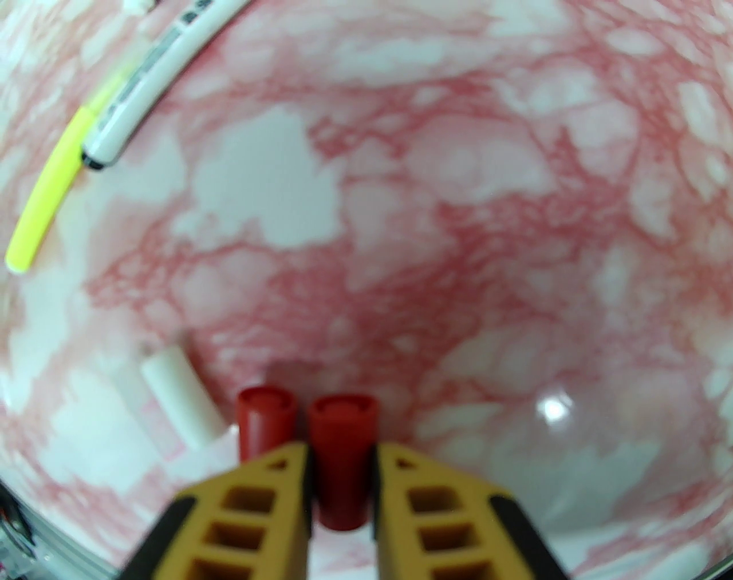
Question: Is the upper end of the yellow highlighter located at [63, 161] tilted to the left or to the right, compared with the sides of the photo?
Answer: Right.

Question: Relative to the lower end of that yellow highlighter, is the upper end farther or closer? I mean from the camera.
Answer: Closer.

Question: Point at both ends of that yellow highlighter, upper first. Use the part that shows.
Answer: [127, 58] and [18, 274]

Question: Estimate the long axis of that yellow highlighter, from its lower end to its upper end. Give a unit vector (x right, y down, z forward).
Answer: [0.72, -0.65, -0.25]

